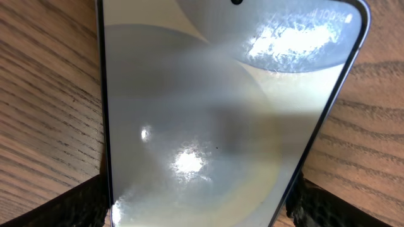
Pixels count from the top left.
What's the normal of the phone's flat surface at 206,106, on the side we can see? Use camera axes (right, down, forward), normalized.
[-0.03, 0.43, -0.90]
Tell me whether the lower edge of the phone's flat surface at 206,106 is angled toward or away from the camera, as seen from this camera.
Away.
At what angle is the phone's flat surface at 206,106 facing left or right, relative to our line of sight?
0°.
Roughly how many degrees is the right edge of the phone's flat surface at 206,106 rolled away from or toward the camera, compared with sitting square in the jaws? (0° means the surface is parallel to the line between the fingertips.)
1° toward.
